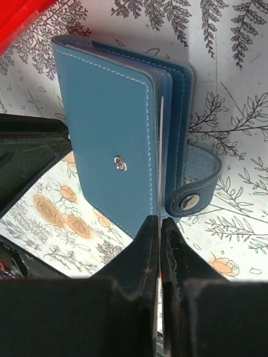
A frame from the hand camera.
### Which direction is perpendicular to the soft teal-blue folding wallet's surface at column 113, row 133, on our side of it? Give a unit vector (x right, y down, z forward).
[-0.73, 0.44, -0.52]

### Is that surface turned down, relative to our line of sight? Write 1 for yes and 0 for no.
1

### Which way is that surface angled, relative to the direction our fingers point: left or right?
Left.

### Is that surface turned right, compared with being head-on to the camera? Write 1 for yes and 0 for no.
0

